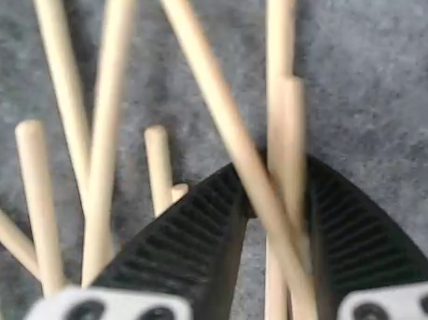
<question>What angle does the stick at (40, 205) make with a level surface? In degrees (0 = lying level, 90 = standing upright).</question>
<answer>2°</answer>
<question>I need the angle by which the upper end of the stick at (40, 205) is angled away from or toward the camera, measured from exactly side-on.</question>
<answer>26° toward</answer>
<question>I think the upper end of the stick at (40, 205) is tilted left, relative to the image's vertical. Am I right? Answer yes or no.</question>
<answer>yes</answer>
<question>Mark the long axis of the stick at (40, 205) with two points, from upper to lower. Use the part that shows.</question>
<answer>(25, 120) and (56, 293)</answer>
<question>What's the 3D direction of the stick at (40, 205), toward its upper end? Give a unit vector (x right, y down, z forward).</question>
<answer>x=-0.06, y=-0.92, z=-0.40</answer>
